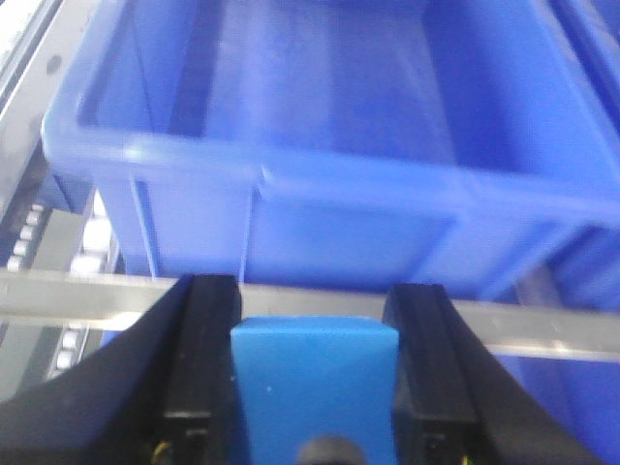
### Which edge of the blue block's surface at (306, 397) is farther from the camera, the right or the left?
right

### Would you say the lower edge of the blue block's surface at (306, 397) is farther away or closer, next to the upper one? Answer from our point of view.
farther away

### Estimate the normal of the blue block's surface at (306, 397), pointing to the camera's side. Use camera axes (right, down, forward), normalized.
x=0.20, y=0.09, z=-0.97

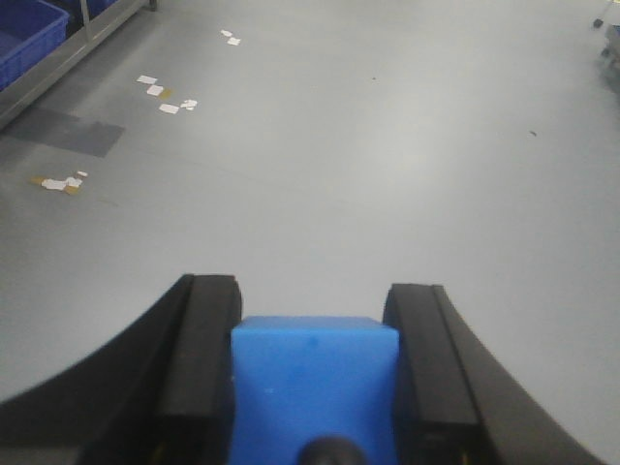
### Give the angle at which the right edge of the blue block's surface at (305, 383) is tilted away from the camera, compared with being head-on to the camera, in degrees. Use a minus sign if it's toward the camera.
-3

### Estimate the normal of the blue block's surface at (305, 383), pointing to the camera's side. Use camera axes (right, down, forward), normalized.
x=-0.04, y=-0.05, z=-1.00

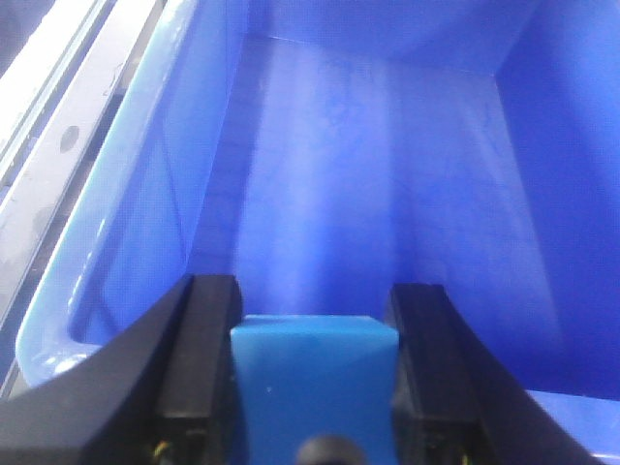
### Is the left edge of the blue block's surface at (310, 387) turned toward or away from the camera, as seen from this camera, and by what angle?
2° toward

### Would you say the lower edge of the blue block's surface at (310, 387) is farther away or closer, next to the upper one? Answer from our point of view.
farther away

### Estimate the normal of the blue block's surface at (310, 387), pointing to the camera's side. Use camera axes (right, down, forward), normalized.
x=0.04, y=0.16, z=-0.99

